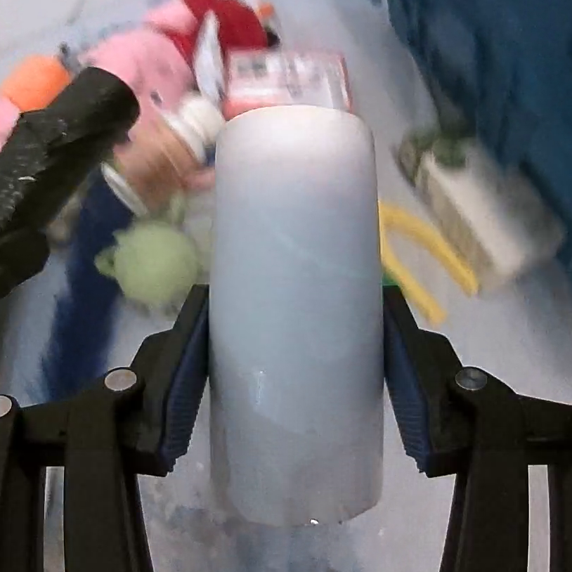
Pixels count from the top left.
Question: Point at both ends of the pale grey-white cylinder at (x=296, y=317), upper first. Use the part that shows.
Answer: (x=286, y=106) and (x=307, y=524)

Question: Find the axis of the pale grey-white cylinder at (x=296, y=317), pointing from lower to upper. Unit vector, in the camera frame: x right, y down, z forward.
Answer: x=-0.05, y=-1.00, z=0.07

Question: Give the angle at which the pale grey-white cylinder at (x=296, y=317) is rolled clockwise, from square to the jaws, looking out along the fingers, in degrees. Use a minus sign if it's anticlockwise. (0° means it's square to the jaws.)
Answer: -3

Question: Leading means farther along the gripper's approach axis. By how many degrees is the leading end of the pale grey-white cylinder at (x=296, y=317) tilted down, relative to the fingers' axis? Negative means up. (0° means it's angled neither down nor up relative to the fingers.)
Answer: -58

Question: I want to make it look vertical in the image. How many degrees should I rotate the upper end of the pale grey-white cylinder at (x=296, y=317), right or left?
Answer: Turn it right by 3 degrees

